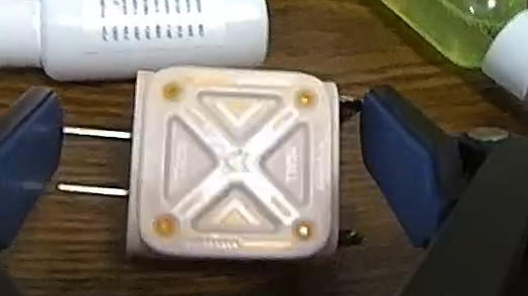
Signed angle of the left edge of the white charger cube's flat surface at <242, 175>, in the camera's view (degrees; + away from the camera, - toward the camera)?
-4
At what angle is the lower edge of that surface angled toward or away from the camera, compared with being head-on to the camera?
6 deg toward
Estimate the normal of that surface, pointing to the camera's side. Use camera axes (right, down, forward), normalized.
[0.10, -0.14, -0.98]
